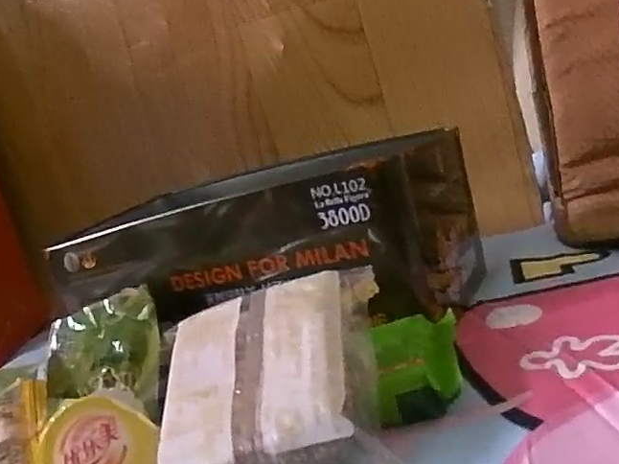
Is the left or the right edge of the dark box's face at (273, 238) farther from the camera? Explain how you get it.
Normal (right, down, forward): x=-0.26, y=0.24, z=-0.93
Result: Left.
